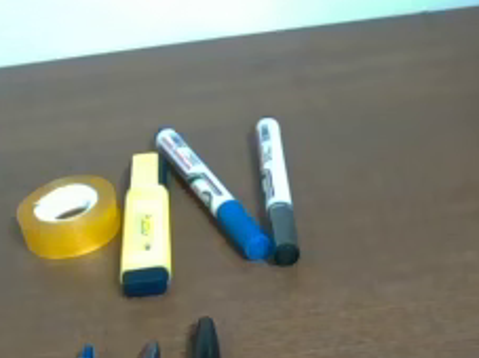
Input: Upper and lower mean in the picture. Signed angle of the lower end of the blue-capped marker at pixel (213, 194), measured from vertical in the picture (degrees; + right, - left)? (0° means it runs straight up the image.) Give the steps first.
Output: Ends: lower (265, 257); upper (160, 130)
Result: 39
